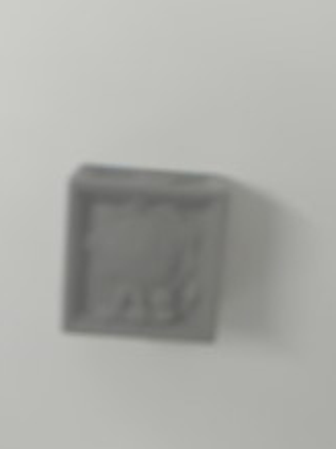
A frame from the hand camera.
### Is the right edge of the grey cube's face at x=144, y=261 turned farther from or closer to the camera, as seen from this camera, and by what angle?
0 degrees

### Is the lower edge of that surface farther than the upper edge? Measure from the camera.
yep

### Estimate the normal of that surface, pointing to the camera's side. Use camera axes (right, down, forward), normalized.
[0.02, 0.11, -0.99]

